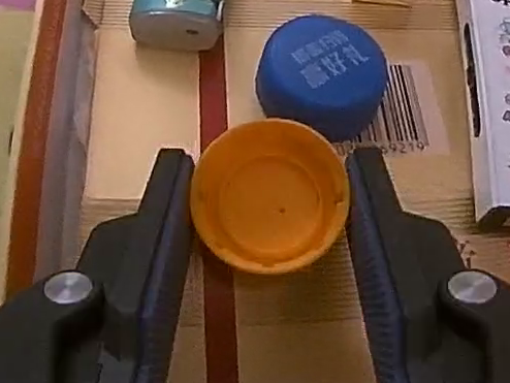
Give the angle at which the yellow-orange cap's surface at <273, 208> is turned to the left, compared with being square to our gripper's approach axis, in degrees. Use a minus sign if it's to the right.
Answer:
-3
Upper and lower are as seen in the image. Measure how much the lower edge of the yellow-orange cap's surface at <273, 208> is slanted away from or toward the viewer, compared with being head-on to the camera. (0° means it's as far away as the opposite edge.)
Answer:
0 degrees
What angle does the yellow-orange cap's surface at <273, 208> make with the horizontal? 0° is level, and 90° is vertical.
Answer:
22 degrees
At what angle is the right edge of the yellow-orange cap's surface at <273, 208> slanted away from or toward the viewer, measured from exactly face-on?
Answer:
Away from the viewer by 4 degrees
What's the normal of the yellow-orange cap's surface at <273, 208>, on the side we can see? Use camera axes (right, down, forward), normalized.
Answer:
[0.03, -0.02, -1.00]
